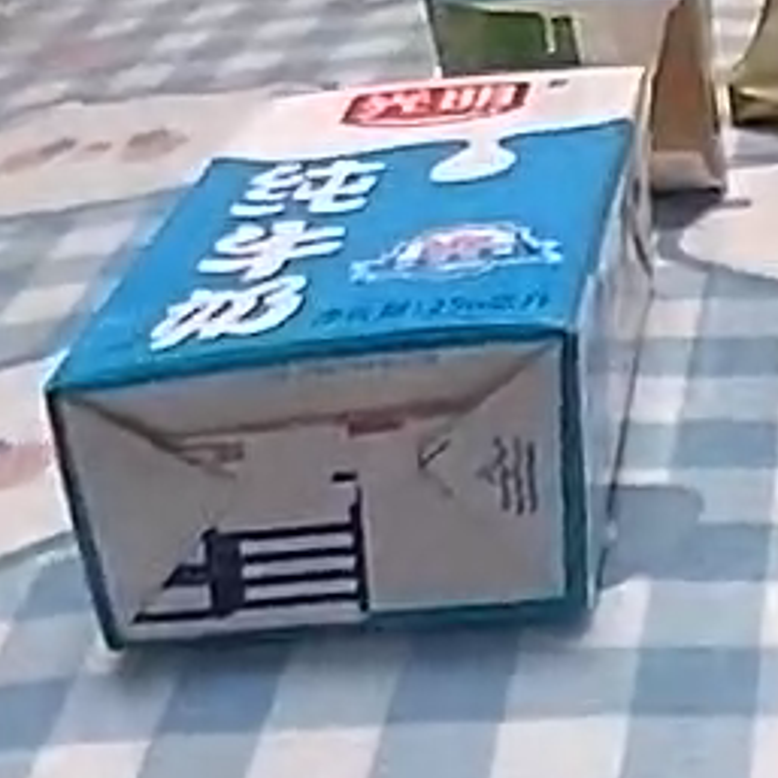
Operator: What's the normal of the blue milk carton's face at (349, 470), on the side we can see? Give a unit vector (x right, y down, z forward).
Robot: x=-0.18, y=0.45, z=-0.88
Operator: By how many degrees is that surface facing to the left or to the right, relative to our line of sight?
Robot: 13° to the left.
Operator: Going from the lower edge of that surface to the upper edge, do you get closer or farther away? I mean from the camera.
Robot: Closer.
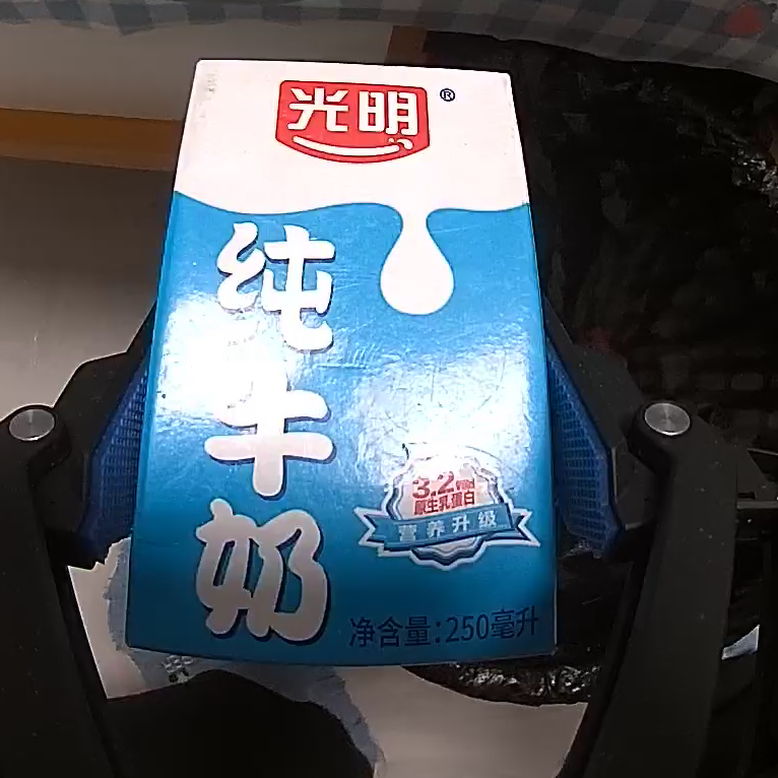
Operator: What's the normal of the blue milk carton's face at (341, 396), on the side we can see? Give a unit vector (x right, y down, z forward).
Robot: x=0.11, y=-0.21, z=-0.97
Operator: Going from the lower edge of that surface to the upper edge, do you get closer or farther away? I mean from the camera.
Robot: Farther away.
